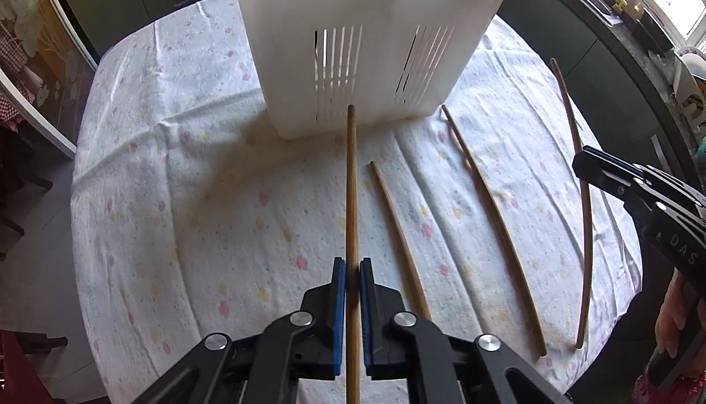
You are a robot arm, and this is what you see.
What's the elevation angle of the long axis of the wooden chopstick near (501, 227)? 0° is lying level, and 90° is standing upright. 0°.
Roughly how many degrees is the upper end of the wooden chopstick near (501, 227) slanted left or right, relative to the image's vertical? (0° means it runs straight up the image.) 22° left.
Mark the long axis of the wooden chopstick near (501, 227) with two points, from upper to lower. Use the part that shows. (439, 106) and (542, 356)
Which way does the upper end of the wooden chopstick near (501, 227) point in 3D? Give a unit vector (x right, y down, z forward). [-0.34, -0.90, 0.27]
